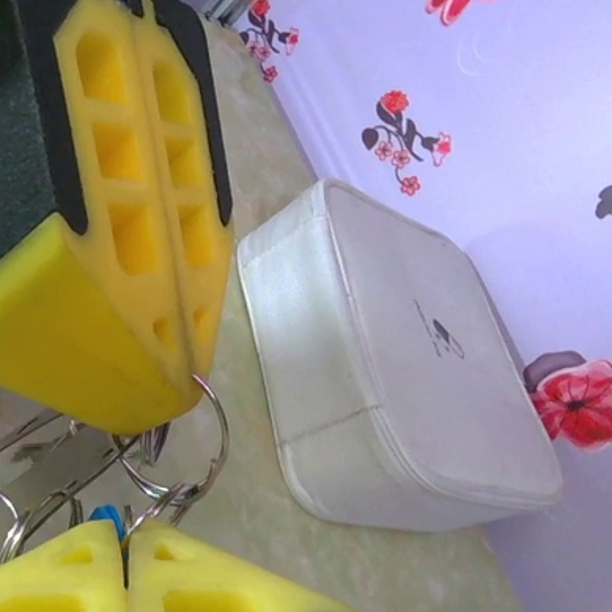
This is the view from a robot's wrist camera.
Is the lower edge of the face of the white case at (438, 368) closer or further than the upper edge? Closer.
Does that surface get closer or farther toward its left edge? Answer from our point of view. Closer.
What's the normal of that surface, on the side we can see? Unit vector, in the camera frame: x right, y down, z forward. x=0.72, y=-0.46, z=-0.51
